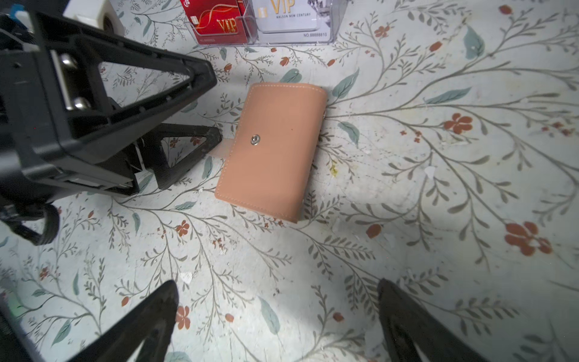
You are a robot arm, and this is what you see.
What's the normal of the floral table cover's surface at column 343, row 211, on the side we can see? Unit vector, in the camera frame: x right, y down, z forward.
(-0.31, -0.28, -0.91)
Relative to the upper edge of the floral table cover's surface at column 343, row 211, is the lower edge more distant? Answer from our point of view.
No
